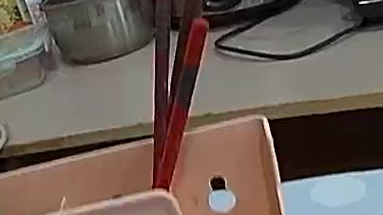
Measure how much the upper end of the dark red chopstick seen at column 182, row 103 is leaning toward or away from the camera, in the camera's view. toward by 21°
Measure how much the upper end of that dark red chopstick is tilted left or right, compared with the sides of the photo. right by 13°
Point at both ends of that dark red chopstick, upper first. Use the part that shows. column 201, row 18 and column 161, row 189
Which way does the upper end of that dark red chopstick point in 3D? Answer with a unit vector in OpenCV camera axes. [0.22, -0.91, -0.35]
